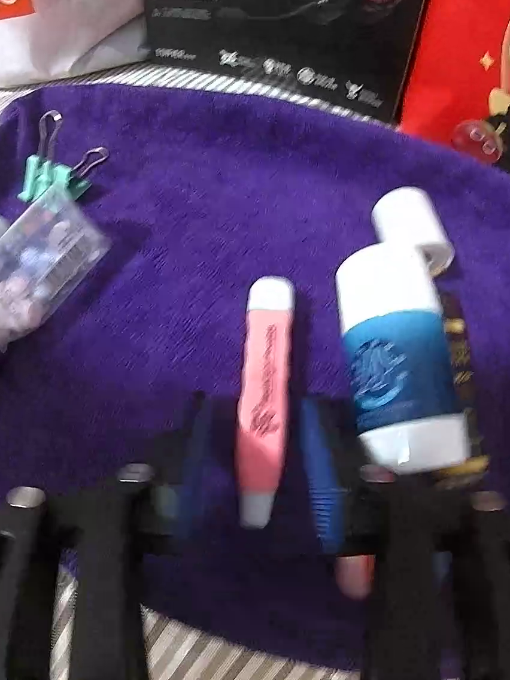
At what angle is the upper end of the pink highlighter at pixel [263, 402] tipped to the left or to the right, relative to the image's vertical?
3° right
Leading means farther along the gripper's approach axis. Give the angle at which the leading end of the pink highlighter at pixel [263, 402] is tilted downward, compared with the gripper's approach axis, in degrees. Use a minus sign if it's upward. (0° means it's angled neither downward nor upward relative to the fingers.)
-50
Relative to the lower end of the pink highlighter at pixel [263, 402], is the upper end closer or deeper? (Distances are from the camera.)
deeper
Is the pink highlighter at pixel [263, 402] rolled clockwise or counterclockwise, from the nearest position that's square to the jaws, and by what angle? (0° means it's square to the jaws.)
4° CW
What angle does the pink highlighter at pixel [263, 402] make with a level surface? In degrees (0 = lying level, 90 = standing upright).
3°
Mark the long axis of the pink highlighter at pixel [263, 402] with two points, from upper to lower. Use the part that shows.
[270, 276] and [256, 528]
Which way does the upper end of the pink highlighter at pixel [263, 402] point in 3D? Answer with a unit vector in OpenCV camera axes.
x=0.06, y=-0.93, z=0.35
